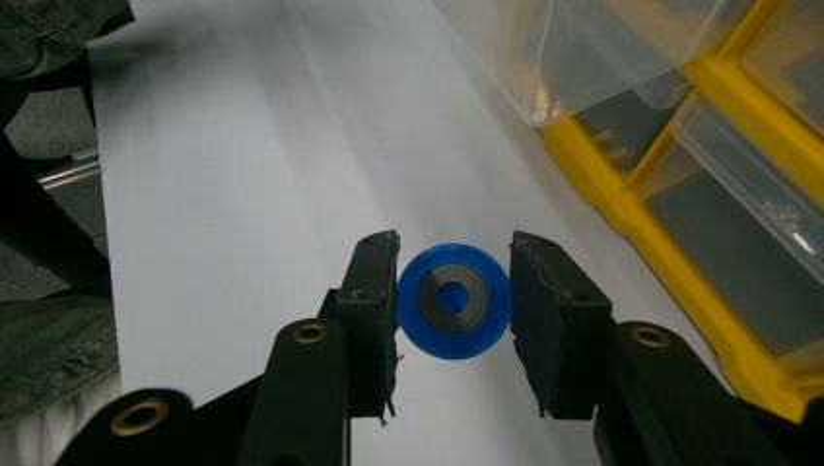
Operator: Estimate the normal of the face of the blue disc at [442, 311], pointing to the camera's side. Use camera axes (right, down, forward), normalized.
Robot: x=-0.05, y=-0.18, z=-0.98
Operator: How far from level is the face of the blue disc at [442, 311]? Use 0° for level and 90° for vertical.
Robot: 15 deg
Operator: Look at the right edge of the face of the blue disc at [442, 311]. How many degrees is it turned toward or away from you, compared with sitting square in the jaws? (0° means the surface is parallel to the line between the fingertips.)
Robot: toward by 3 deg
